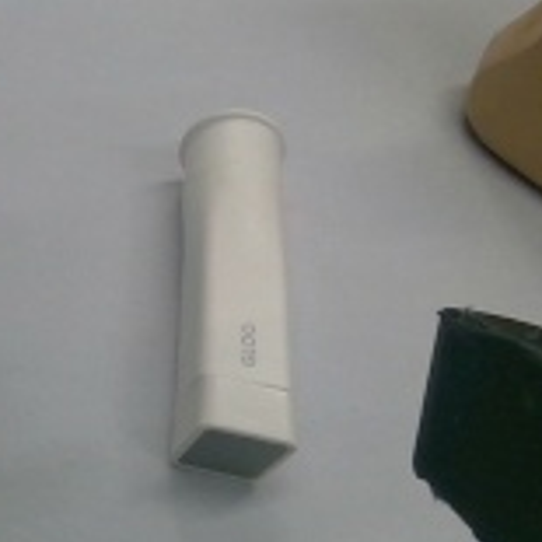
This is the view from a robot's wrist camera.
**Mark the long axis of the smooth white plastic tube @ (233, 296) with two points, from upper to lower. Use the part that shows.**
(231, 112) and (235, 476)

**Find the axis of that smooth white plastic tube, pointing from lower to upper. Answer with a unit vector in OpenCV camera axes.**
x=-0.04, y=-0.78, z=0.63

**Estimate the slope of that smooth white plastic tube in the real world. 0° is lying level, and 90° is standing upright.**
2 deg

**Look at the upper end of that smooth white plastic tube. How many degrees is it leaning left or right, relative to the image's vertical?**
left by 1 deg

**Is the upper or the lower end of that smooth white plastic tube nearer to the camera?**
lower

